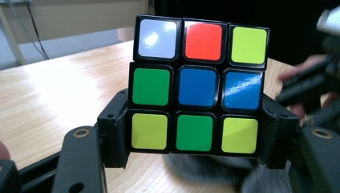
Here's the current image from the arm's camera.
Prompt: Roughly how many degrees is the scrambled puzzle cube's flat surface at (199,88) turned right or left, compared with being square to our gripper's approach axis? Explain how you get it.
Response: Normal (right, down, forward): x=-0.01, y=0.02, z=-1.00
Fingers: x=0.00, y=-0.30, z=0.95
Result: 1° left.

